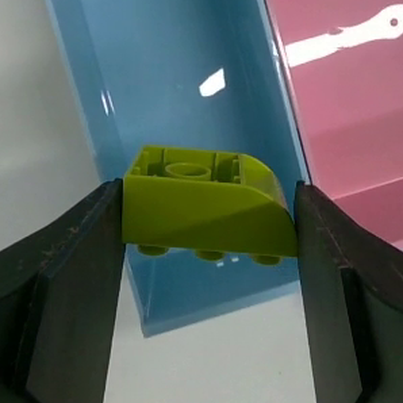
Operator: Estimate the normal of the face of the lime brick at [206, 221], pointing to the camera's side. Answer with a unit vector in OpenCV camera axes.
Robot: [-0.11, 0.23, -0.97]
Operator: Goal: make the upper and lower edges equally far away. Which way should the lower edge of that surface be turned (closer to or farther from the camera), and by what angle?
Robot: turn it closer to the camera by 15 degrees
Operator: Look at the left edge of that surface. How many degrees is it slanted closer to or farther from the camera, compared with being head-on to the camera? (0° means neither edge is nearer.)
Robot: farther by 6 degrees
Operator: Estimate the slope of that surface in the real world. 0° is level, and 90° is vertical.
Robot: 9 degrees
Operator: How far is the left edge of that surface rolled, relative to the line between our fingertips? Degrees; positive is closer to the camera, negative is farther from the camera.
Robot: -3
